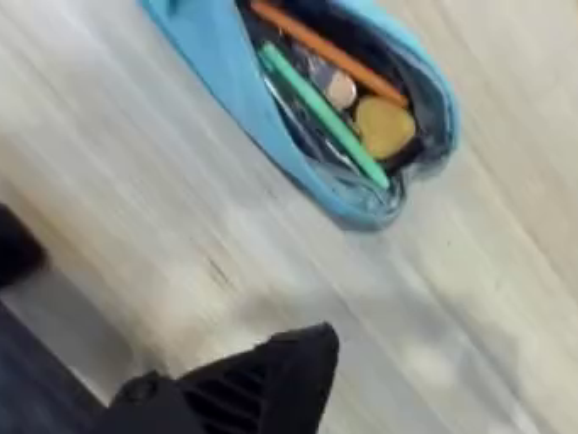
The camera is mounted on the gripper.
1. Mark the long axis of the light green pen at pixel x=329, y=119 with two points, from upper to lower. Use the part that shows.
x=264, y=43 and x=388, y=188
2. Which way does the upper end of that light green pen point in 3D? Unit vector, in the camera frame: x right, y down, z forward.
x=-0.67, y=-0.74, z=-0.05
